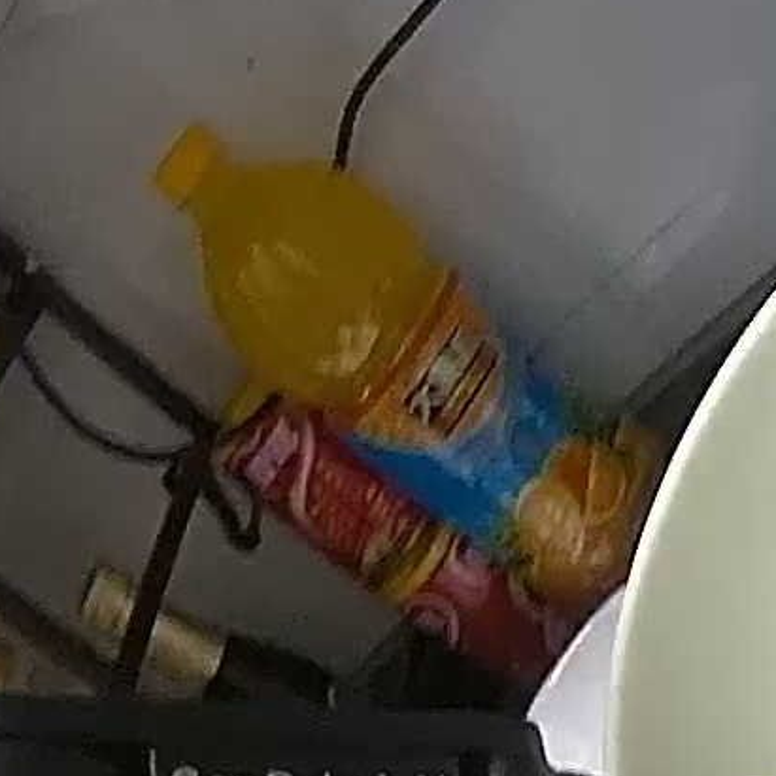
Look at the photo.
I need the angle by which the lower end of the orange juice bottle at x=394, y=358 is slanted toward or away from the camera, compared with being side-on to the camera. 8° away from the camera.
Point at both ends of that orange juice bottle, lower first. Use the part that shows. x=621, y=578 and x=187, y=125
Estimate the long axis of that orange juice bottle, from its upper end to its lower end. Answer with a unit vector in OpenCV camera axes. (0.73, 0.67, 0.14)
